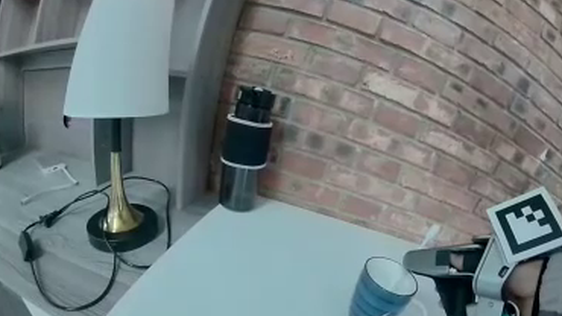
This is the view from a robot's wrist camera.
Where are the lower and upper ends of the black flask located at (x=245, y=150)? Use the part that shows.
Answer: (x=234, y=211) and (x=261, y=87)
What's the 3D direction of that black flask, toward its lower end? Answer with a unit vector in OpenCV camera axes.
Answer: (-0.26, 0.94, 0.23)
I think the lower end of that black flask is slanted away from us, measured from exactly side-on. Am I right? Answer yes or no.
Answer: Yes
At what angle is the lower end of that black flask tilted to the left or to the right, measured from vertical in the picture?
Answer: 12° to the left
